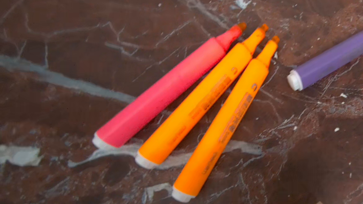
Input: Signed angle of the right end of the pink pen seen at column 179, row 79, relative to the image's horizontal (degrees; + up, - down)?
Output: 40
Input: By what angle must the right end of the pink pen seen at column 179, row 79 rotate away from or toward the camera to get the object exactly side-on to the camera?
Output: Turn it away from the camera by 1°
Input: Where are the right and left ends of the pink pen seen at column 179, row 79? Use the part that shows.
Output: column 245, row 24 and column 98, row 147
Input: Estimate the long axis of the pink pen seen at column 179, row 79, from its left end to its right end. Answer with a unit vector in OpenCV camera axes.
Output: x=0.73, y=-0.68, z=-0.07
